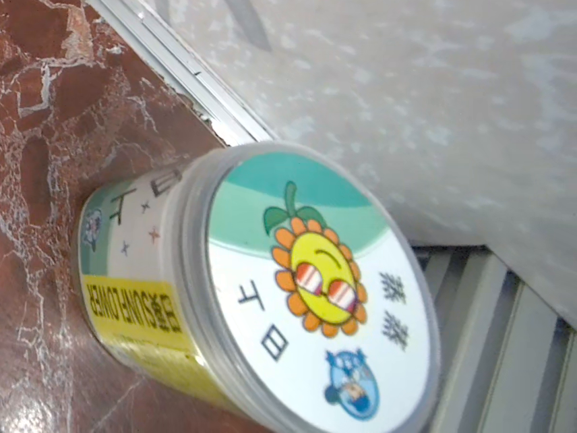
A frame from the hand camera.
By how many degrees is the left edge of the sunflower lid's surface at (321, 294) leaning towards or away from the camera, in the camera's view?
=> towards by 47°
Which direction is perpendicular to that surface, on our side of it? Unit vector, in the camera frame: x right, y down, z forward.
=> [0.71, -0.14, -0.69]
